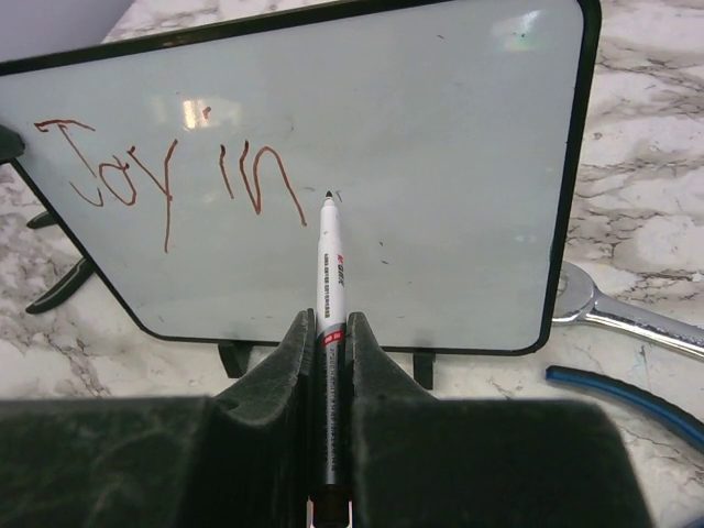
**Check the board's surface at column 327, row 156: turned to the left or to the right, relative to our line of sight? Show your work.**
Normal (right, down, forward): (-0.22, 0.66, -0.72)
Result: Left

